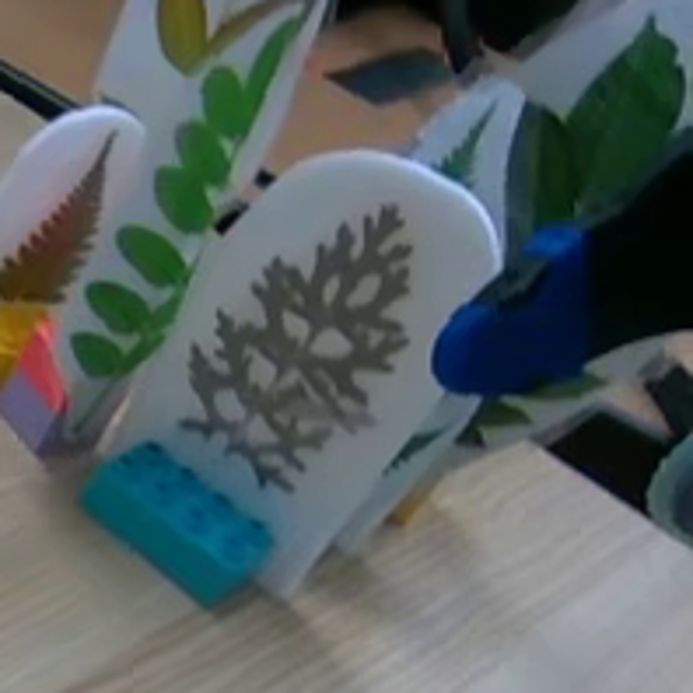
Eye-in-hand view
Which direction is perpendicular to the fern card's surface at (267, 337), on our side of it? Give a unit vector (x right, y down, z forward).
[-0.41, 0.29, -0.87]

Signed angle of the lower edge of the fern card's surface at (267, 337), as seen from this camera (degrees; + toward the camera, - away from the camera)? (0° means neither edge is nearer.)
-18

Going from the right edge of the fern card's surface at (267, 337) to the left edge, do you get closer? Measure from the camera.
No

